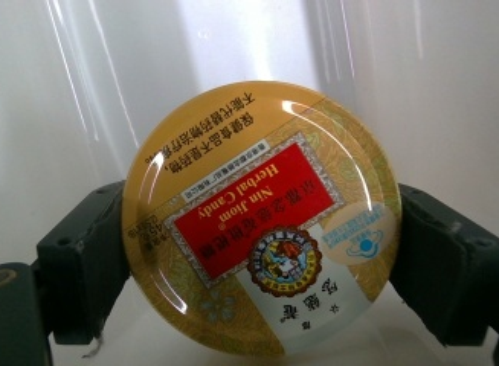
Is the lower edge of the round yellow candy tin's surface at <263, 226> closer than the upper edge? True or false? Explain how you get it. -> Normal (right, down, forward): [0.05, 0.13, -0.99]
Result: False.
